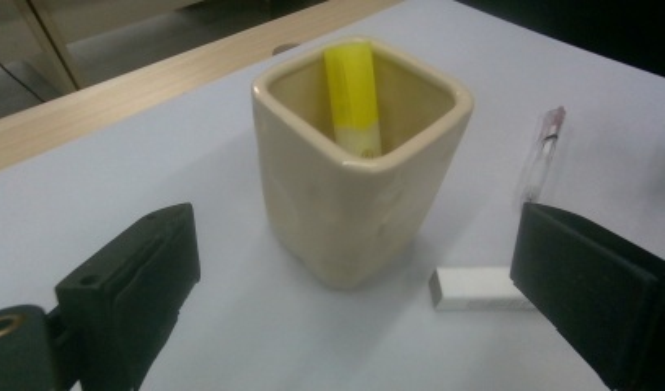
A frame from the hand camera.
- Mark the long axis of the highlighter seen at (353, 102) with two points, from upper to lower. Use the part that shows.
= (349, 42) and (357, 158)
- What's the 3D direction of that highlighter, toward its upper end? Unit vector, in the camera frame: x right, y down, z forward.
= x=-0.09, y=-0.95, z=-0.30
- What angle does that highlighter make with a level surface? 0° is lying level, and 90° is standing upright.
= 56°
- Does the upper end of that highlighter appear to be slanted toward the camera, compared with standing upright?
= no
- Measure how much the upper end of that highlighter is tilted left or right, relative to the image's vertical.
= 4° left
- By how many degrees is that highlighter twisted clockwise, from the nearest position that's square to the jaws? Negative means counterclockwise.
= -6
